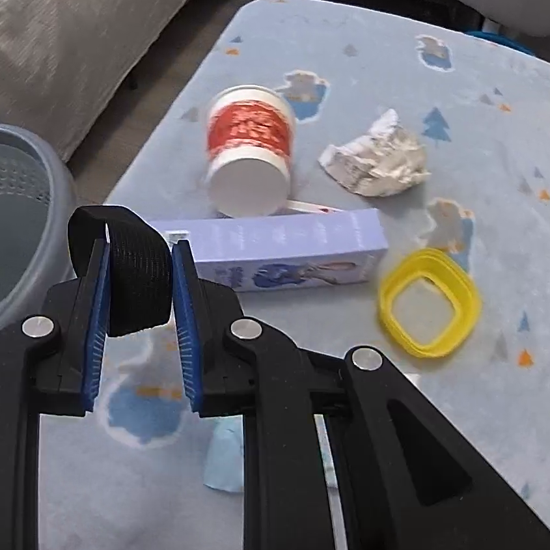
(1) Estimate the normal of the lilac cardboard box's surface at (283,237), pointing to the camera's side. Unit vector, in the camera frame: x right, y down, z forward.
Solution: [0.11, -0.43, -0.90]
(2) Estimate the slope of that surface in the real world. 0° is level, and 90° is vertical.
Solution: 2°
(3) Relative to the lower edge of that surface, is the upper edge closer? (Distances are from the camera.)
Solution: No
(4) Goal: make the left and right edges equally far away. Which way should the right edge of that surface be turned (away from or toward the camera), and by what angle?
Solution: Turn it toward the camera by 8°
